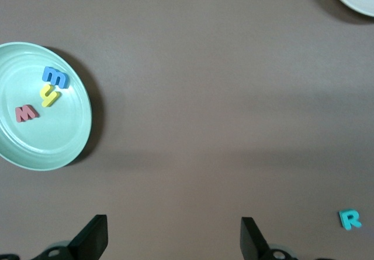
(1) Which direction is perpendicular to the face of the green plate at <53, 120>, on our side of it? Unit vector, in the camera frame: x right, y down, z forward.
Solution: [-0.11, 0.18, -0.98]
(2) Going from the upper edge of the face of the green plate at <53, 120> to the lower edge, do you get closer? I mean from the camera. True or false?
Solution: false
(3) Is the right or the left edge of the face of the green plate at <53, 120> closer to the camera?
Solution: right
